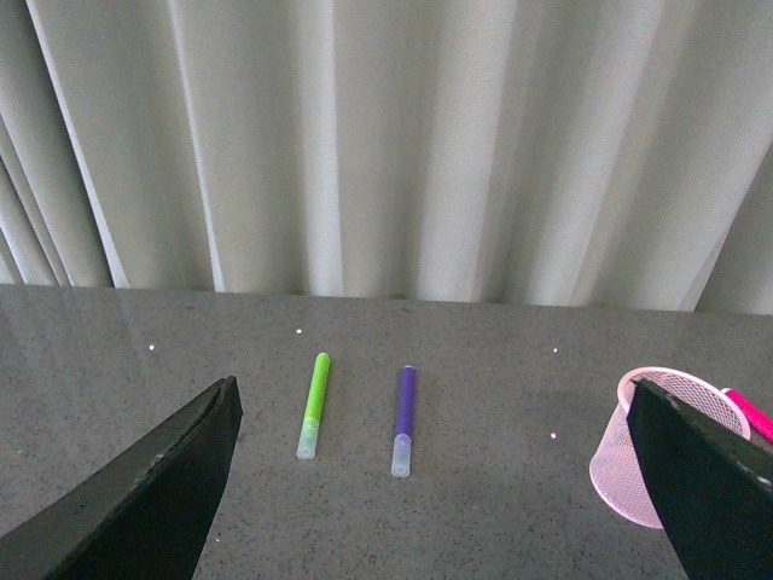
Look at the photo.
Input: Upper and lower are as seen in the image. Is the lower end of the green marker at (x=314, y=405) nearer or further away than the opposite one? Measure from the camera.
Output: Nearer.
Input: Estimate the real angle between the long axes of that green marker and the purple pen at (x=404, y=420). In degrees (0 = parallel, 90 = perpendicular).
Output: 5°.
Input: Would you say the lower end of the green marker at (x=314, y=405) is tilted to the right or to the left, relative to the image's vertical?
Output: Left.
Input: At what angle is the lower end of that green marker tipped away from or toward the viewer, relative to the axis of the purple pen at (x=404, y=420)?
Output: 2° away.
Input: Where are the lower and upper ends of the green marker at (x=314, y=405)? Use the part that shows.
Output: (x=304, y=459) and (x=324, y=353)
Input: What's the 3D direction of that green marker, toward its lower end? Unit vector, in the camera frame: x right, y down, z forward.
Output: (-0.02, 0.58, -0.82)
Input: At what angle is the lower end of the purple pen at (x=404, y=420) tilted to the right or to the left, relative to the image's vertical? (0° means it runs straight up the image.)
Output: 4° left.
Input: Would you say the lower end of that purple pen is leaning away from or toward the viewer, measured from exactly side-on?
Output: Toward.
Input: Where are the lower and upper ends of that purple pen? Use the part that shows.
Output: (x=400, y=477) and (x=408, y=366)
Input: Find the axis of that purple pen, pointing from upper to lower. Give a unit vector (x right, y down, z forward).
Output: (-0.09, 0.52, -0.85)
